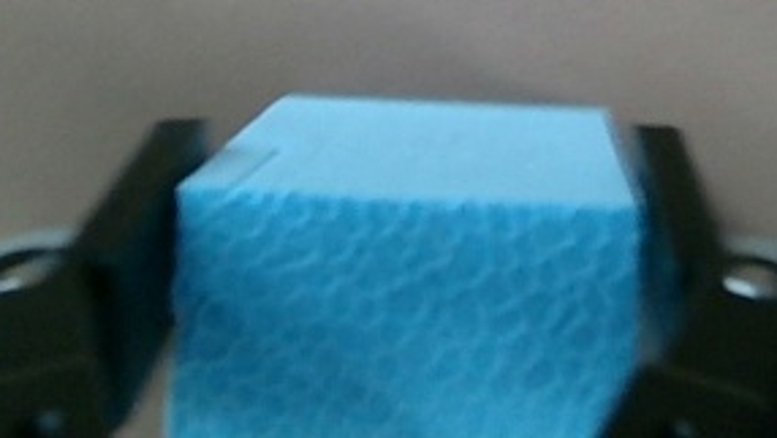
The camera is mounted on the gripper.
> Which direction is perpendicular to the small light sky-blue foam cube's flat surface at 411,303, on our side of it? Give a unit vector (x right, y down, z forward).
x=-0.08, y=0.32, z=-0.94
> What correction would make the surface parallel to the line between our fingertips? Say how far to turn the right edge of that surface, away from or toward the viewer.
0°
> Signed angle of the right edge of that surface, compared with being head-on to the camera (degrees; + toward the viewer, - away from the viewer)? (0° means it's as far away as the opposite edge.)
4
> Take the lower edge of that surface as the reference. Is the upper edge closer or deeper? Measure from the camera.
closer
